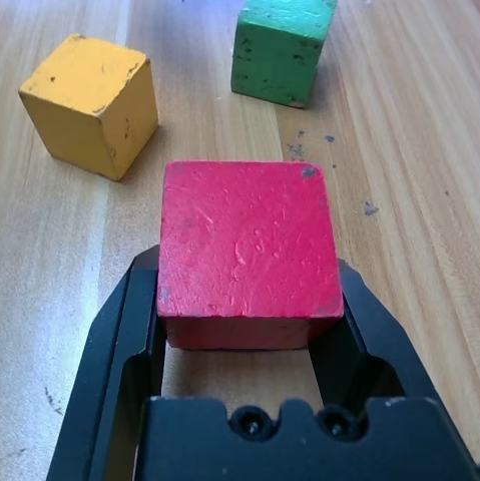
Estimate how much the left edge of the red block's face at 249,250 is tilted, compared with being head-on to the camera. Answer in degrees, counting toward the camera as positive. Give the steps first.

Normal (right, down, forward): x=0.09, y=-0.41, z=-0.91
Result: 7

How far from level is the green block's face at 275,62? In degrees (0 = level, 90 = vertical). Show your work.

Normal (right, down, forward): x=-0.28, y=0.81, z=-0.51
Up: x=0.10, y=-0.48, z=-0.87
Result: 89 degrees

